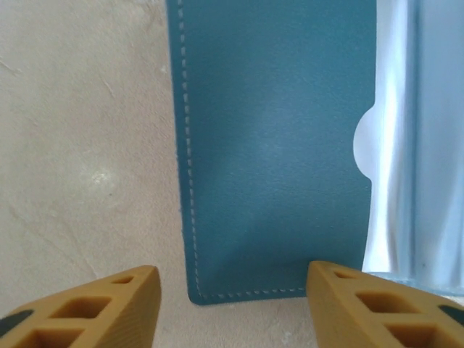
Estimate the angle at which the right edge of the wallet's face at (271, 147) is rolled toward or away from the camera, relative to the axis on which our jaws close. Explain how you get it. Normal (right, down, forward): (-0.05, 0.14, -0.99)
Line between the fingertips: (1.00, 0.01, 0.00)
Result: 3° toward the camera
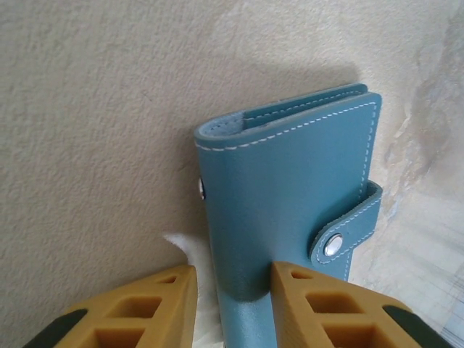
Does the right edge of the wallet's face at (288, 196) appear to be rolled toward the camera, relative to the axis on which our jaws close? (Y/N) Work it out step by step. Normal (right, down, forward): (0.61, 0.32, -0.72)
Line between the fingertips: (1.00, 0.01, 0.00)
Result: N
